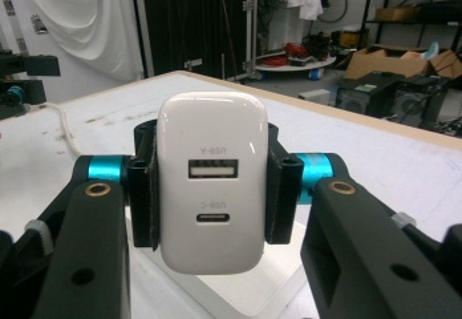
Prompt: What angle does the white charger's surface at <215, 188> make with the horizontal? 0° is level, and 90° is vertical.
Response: 64 degrees

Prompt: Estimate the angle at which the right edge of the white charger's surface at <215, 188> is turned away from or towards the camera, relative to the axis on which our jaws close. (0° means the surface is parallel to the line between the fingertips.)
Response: towards by 2 degrees

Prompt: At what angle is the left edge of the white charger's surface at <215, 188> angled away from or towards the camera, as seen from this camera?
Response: towards by 6 degrees

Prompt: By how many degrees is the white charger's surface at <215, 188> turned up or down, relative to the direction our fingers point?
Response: up by 13 degrees

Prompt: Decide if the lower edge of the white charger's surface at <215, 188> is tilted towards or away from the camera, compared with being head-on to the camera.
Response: away

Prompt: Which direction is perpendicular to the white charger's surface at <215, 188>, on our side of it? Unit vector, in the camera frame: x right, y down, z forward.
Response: [0.15, 0.08, -0.99]

